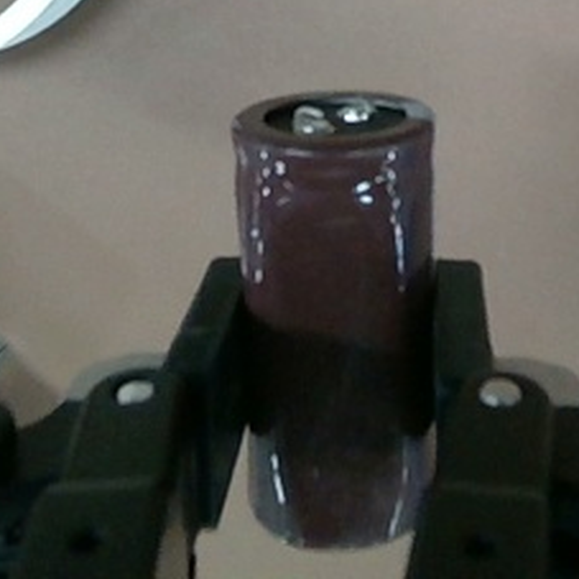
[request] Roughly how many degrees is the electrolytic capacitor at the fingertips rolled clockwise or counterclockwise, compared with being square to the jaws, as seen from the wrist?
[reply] 0 degrees
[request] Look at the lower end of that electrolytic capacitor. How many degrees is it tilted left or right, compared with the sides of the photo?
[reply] 1 degree right
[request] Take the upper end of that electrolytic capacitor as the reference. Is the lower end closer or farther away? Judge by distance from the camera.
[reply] farther away
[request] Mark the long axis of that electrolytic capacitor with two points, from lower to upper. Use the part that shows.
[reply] x=342, y=548 and x=331, y=93
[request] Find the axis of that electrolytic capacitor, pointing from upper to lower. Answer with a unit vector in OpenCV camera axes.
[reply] x=0.04, y=0.90, z=0.43
